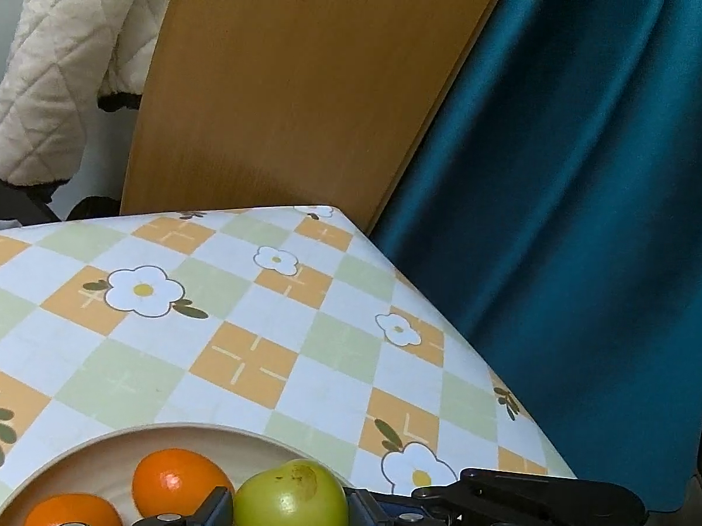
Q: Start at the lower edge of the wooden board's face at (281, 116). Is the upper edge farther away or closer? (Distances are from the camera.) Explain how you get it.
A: Normal (right, down, forward): [0.13, 0.56, -0.82]
Result: Closer
